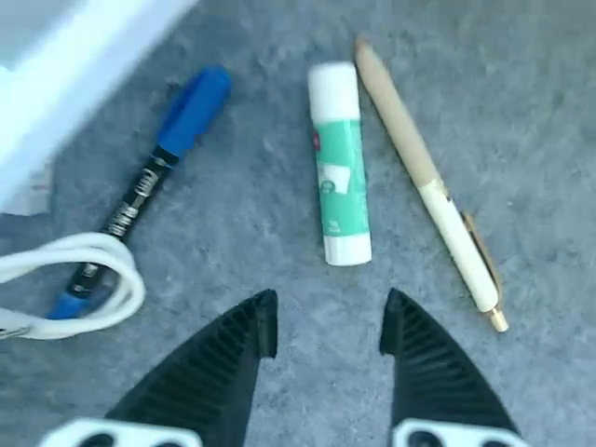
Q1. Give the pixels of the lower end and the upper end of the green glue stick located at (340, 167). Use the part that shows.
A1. (348, 265) and (332, 62)

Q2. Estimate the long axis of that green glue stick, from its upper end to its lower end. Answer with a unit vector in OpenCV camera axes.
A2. [0.09, 0.99, 0.07]

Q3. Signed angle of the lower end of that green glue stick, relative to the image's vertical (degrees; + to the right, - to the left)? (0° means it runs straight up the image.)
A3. 5

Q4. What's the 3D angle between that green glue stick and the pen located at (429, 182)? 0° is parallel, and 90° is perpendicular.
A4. 24 deg.

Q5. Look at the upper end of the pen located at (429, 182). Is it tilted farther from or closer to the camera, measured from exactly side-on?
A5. Closer.

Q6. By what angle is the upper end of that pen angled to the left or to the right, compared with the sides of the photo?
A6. 28 deg left.

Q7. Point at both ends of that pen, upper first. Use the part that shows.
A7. (354, 40) and (507, 329)

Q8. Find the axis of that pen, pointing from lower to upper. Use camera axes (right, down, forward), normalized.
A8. [-0.49, -0.87, -0.08]

